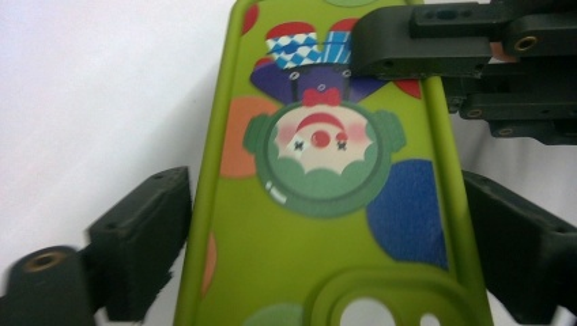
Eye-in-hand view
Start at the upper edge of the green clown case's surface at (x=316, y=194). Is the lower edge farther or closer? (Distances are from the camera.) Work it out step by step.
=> Normal (right, down, forward): [-0.11, -0.39, -0.91]
Result: closer
